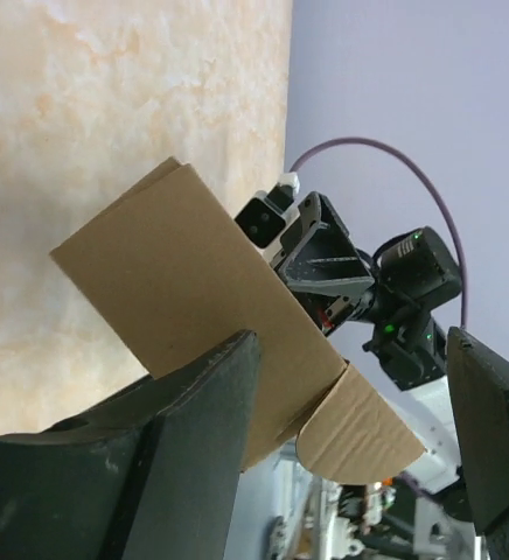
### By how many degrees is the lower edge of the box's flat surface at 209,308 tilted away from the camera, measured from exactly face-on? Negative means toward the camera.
8

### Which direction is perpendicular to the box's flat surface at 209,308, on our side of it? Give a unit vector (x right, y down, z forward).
[-0.03, 0.07, -1.00]

